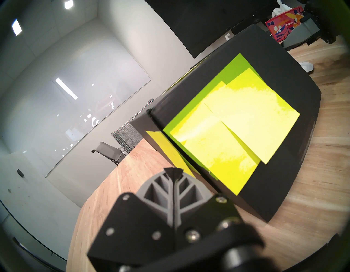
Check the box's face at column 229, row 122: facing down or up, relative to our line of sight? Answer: up
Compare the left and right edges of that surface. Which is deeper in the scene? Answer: the right edge
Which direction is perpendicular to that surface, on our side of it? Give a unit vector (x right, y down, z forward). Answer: x=0.11, y=-0.19, z=-0.98
